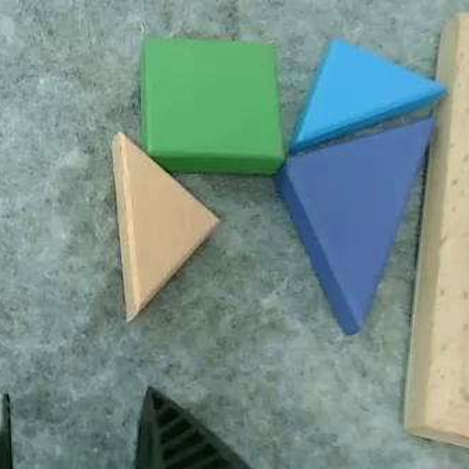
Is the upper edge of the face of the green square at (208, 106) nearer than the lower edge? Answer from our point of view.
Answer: Nope.
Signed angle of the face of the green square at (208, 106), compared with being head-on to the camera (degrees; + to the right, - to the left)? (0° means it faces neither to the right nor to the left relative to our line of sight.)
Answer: 17
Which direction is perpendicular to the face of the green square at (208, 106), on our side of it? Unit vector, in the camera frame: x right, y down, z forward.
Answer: [0.29, -0.39, -0.88]
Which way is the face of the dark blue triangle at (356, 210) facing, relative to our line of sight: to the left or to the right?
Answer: Right.
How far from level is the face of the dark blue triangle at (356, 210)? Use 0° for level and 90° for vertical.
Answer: 1 degree.
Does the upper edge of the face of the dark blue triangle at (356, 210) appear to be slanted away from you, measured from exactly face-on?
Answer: Yep.
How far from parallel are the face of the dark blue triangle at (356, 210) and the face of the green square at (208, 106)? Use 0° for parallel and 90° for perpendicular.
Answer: 1 degree.
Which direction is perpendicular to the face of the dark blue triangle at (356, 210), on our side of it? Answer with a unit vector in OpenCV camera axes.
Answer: [0.30, -0.38, -0.87]
